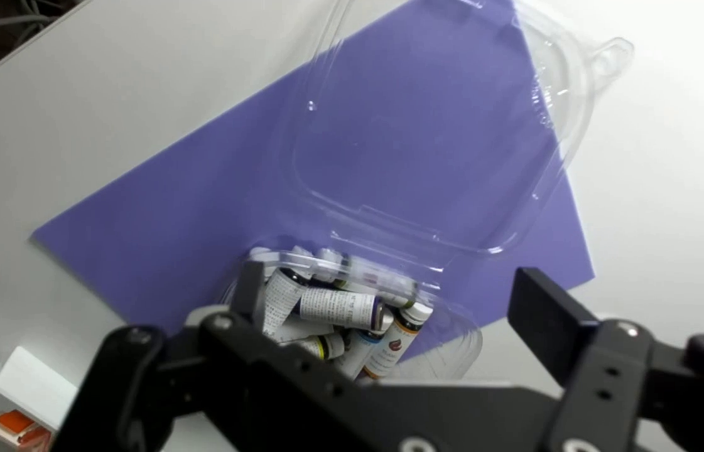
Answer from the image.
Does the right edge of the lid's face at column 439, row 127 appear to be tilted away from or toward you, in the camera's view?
away from me
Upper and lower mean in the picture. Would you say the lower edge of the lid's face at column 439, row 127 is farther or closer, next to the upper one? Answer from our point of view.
farther
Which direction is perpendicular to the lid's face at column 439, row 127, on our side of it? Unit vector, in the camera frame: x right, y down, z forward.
[0.16, 0.52, -0.84]
